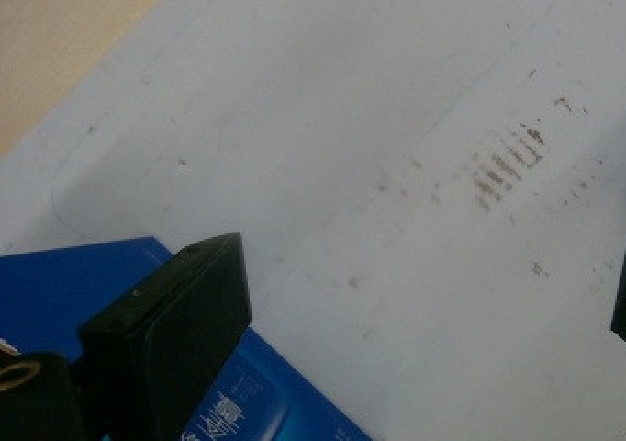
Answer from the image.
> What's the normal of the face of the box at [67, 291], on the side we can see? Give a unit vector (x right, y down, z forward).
(0.69, -0.71, -0.13)
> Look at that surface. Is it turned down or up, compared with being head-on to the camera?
up
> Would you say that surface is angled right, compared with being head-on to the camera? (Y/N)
Y
